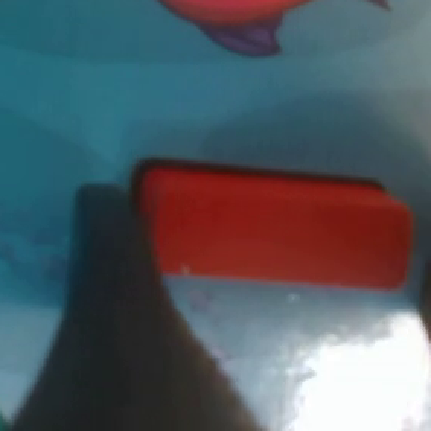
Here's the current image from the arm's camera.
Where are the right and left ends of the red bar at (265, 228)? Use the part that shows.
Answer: (412, 246) and (132, 211)
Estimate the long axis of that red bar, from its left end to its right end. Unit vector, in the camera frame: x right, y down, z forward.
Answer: [0.96, 0.10, 0.24]
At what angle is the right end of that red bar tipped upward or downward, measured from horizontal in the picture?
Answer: Down by 7°
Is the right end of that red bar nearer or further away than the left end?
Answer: Further away
